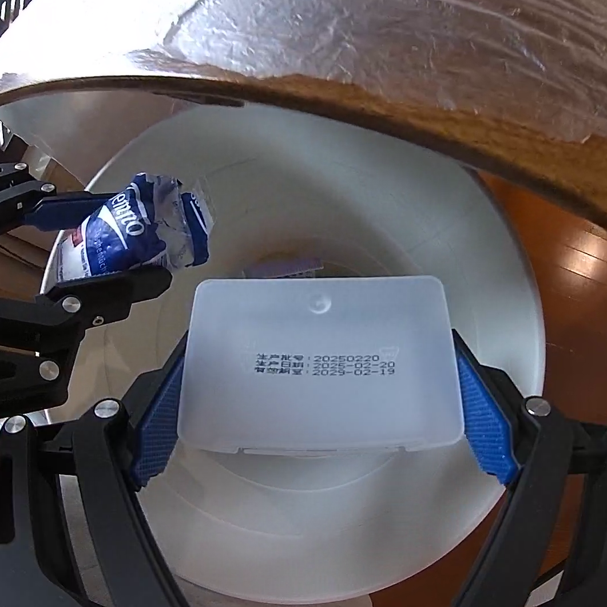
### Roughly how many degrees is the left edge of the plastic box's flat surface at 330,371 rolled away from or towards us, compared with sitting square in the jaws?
2° away

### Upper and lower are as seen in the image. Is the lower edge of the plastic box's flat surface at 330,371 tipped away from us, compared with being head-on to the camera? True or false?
false

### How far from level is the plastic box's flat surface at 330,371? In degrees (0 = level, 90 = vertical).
17°

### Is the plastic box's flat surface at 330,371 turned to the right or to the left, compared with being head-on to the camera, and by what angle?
1° left

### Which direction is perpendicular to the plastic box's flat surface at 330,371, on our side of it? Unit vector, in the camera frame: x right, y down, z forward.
[-0.09, -0.39, -0.92]

